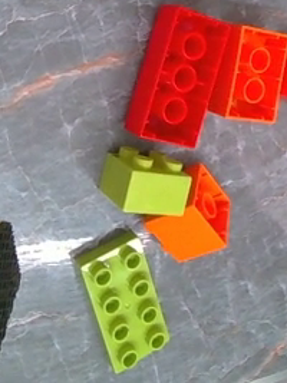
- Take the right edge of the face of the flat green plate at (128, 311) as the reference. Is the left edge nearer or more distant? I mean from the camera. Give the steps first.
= Normal (right, down, forward): [0.41, 0.30, -0.86]
Result: nearer
